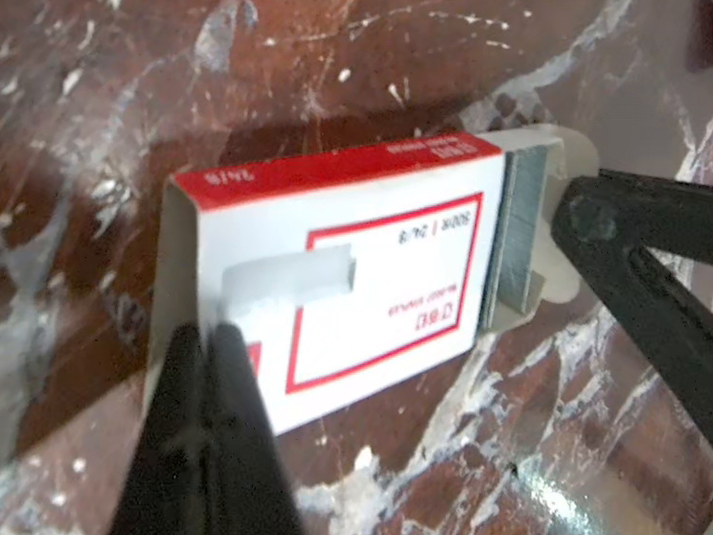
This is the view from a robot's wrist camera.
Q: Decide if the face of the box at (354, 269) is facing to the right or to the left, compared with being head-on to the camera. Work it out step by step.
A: Normal (right, down, forward): x=0.64, y=0.47, z=-0.61
Result: to the right
